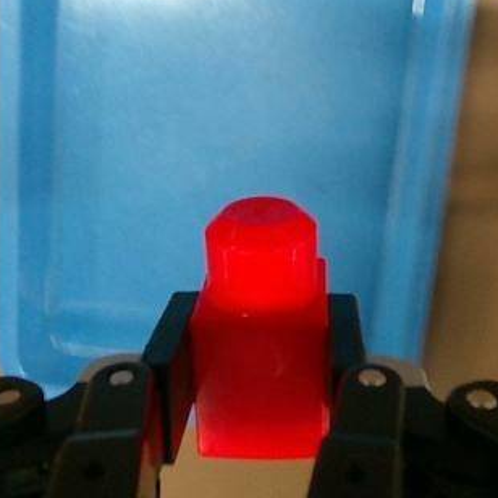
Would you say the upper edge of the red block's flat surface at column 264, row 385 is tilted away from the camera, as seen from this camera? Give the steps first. Normal (right, down, forward): [-0.12, 0.37, -0.92]
Result: no
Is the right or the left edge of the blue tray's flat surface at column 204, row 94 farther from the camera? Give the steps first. Normal (right, down, forward): [-0.09, 0.40, -0.91]
Result: left
